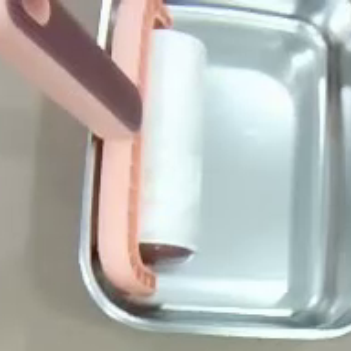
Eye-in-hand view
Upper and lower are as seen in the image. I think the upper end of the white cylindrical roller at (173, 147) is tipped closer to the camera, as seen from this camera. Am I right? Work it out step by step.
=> Ends: upper (179, 30); lower (168, 264)
Axis, lower to upper (right, down, forward): (0.03, -0.96, 0.29)
Result: no
